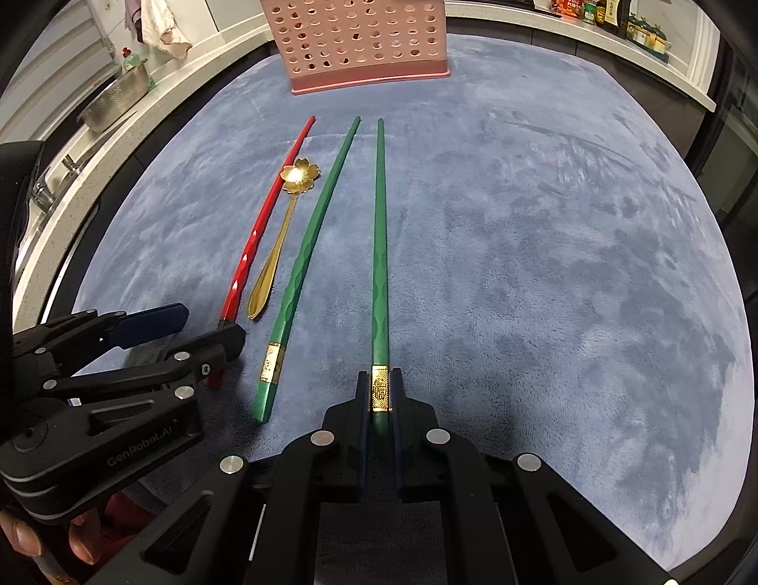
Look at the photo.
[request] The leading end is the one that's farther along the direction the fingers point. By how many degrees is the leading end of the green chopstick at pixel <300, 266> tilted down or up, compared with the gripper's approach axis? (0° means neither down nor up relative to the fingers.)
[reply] Up by 52°
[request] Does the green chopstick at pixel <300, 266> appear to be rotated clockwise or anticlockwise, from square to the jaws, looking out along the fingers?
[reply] Clockwise
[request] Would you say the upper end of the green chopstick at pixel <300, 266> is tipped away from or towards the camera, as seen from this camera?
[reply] Away
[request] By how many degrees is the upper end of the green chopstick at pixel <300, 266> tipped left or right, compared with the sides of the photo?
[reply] Right by 18°
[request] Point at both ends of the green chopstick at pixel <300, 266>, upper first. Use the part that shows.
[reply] <358, 116> and <259, 422>
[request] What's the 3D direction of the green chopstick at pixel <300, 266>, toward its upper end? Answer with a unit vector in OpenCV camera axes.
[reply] [0.15, -0.88, 0.44]
